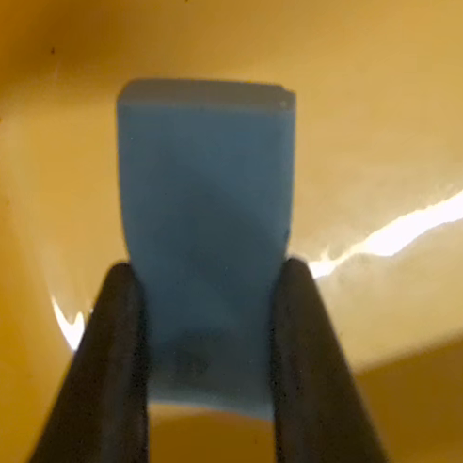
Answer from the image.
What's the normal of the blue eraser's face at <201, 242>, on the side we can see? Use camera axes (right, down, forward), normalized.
x=-0.08, y=0.52, z=-0.85
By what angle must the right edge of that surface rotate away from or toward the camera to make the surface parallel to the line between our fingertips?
Turn it away from the camera by 6°
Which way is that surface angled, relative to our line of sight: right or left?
Left
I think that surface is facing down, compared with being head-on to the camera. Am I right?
Yes
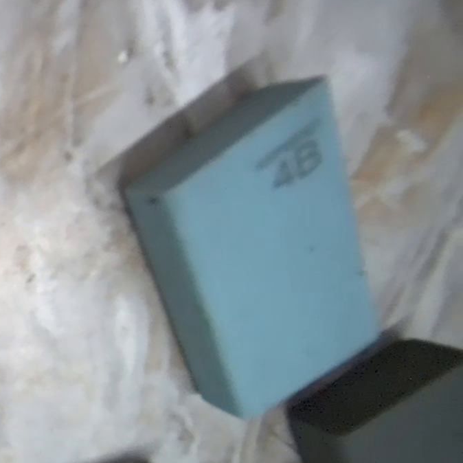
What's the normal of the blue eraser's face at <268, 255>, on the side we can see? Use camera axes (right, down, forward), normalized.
x=0.72, y=0.15, z=-0.68
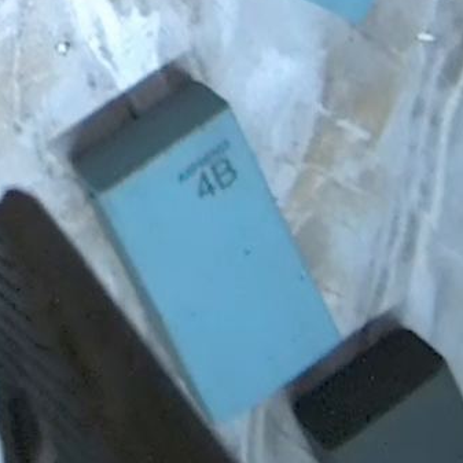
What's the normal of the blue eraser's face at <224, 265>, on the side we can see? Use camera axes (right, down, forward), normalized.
x=0.52, y=0.47, z=-0.72
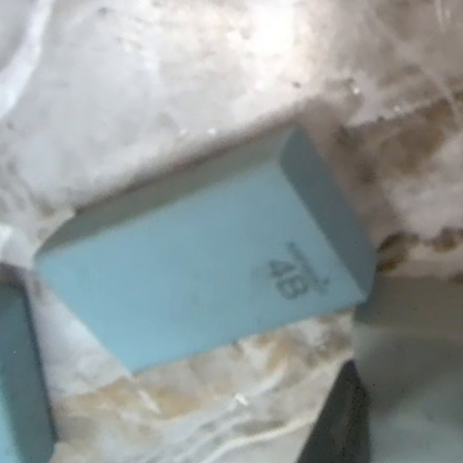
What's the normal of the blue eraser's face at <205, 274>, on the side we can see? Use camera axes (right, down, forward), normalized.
x=-0.37, y=0.63, z=-0.68
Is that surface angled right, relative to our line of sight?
No
